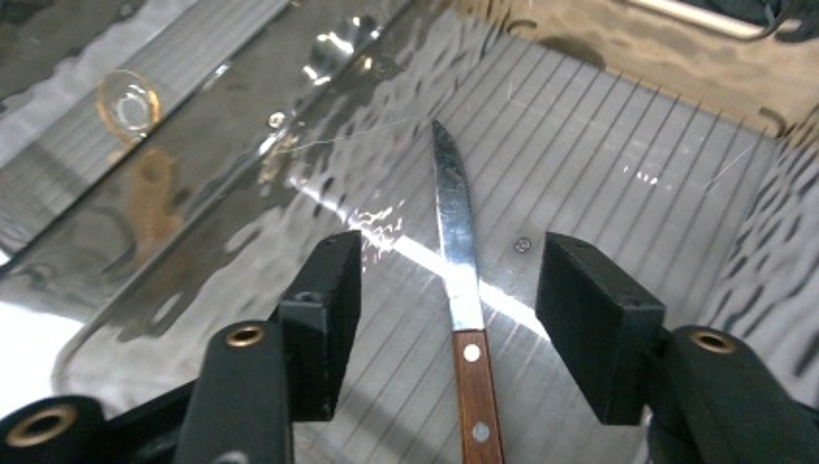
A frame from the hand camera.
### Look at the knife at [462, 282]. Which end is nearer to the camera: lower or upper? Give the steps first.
Ends: upper [443, 119]; lower [483, 463]
Axis, lower to upper (right, down, forward): x=-0.05, y=-0.87, z=0.49
Result: the lower end

